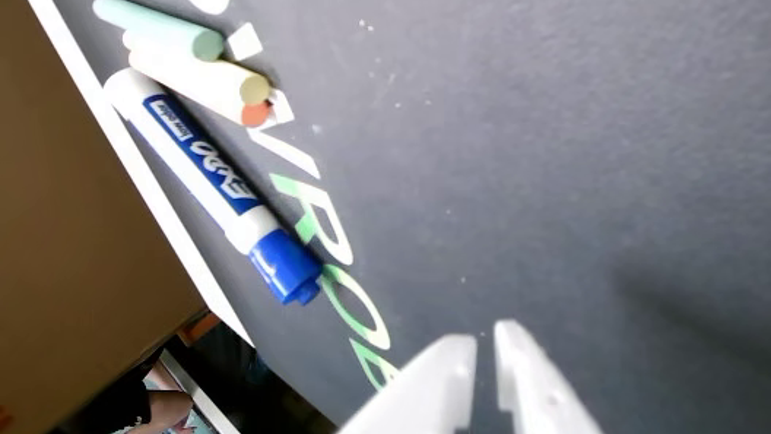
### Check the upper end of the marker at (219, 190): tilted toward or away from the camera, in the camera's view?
away from the camera

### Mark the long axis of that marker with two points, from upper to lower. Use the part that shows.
(119, 71) and (312, 298)

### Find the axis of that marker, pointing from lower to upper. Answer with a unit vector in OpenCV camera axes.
(-0.68, -0.72, 0.16)

